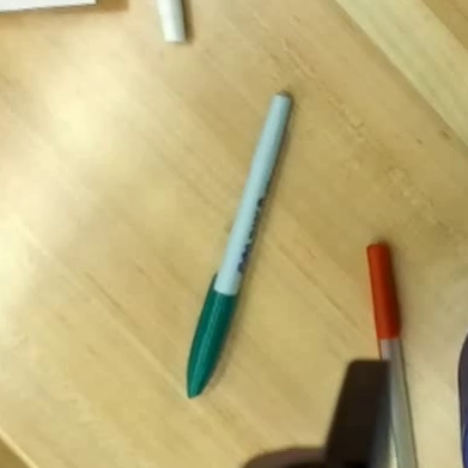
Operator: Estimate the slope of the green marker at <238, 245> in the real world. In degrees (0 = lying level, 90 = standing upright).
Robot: 2°
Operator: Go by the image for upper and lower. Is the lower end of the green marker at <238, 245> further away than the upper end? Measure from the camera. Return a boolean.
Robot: true
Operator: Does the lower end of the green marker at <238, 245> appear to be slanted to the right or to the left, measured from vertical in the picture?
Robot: to the left
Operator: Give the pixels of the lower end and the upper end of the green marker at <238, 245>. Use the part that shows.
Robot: <191, 398> and <285, 93>
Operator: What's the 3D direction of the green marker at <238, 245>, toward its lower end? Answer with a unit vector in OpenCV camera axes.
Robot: x=-0.29, y=0.94, z=0.20
